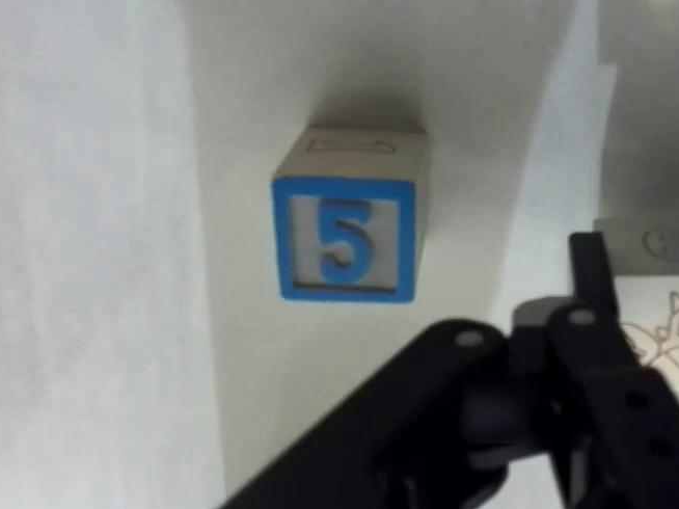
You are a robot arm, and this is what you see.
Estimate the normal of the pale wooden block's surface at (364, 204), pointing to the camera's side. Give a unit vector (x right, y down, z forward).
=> [-0.19, 0.48, -0.86]
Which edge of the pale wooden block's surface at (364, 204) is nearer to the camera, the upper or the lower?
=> Upper
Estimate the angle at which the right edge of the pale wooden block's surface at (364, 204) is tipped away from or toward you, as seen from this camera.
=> 11° toward
